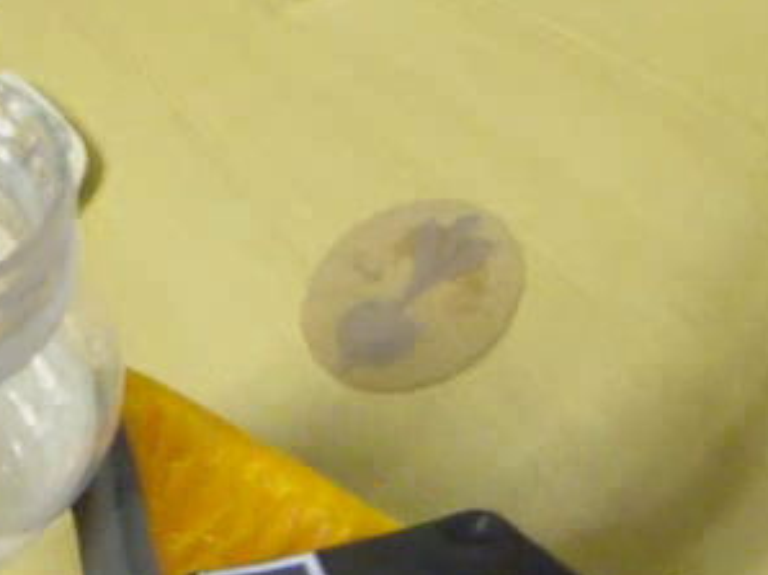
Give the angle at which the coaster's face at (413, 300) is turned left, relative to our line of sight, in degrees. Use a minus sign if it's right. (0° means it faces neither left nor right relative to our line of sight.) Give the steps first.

Normal (right, down, forward): x=-0.19, y=-0.42, z=-0.89
Result: 10

